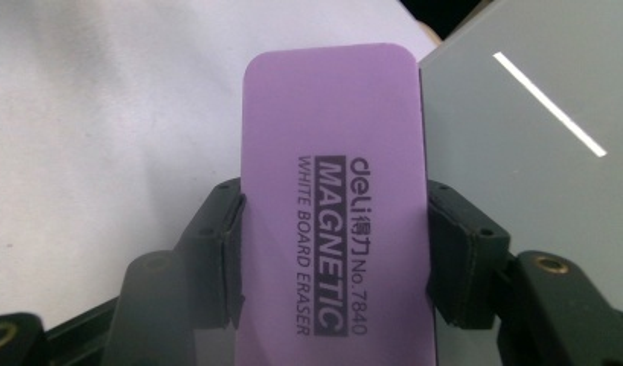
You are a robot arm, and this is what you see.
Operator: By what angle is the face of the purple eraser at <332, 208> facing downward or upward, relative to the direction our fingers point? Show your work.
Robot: Normal (right, down, forward): (-0.11, -0.15, -0.98)
Fingers: (-0.04, -0.31, 0.95)
Result: 27 degrees up.
